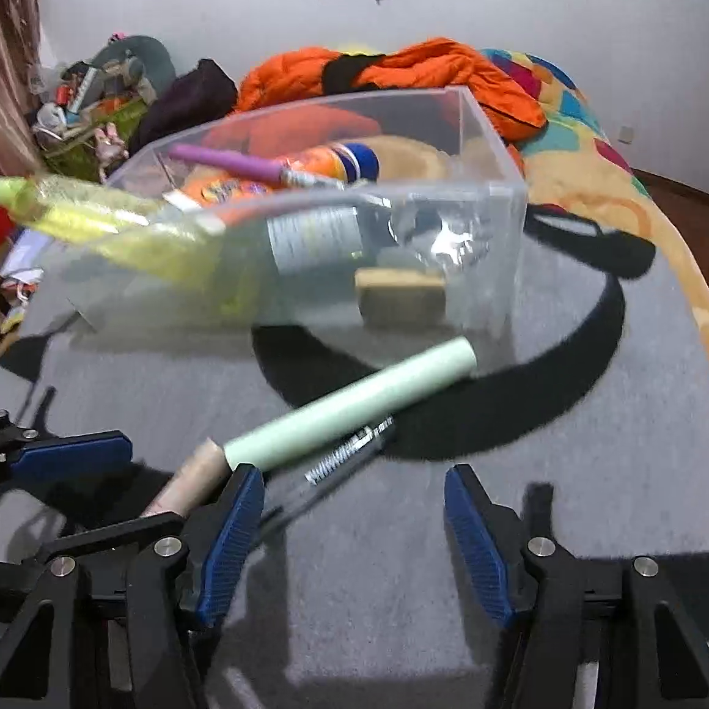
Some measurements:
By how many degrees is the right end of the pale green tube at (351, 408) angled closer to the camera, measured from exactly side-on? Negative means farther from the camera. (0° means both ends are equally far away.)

-4

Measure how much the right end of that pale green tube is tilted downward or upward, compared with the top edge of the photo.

upward by 26°

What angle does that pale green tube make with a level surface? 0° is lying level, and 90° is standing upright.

1°

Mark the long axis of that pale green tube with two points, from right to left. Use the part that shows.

(472, 348) and (229, 466)

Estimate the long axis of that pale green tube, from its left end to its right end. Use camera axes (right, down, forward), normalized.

[0.90, -0.42, 0.13]

